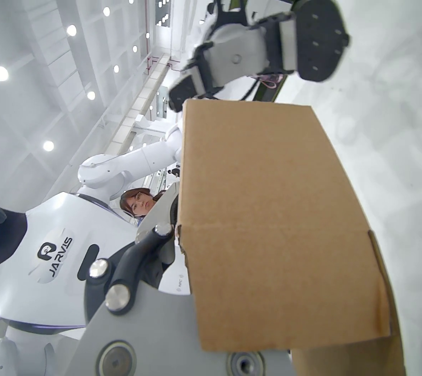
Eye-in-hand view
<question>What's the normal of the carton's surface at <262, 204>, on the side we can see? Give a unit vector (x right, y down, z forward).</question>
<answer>[0.12, -0.48, -0.87]</answer>
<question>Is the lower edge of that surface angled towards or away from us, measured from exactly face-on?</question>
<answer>towards us</answer>
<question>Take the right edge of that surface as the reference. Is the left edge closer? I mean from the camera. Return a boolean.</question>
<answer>true</answer>
